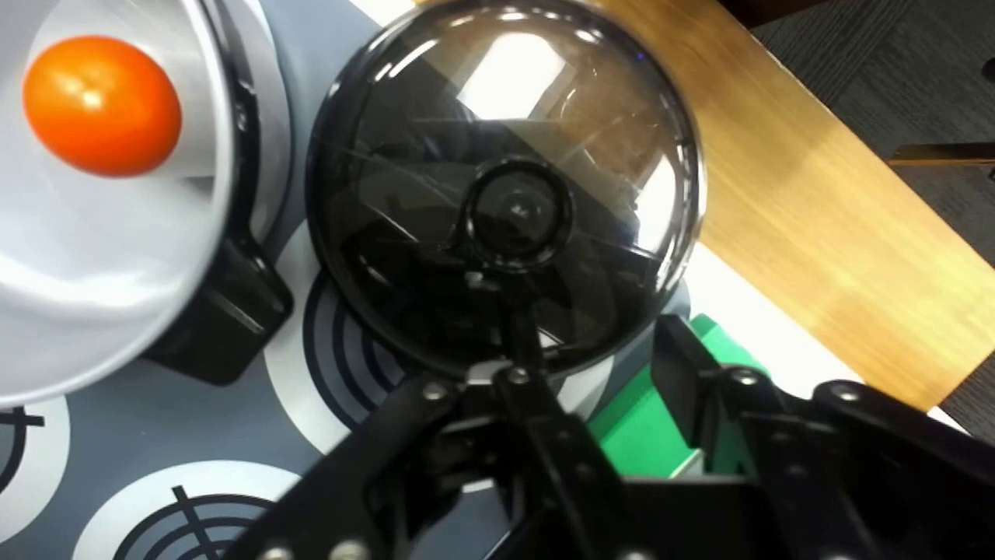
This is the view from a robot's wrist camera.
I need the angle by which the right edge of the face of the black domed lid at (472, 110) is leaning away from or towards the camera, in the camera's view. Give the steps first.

Normal (right, down, forward): x=0.10, y=0.24, z=-0.97
Result: 3 degrees away from the camera

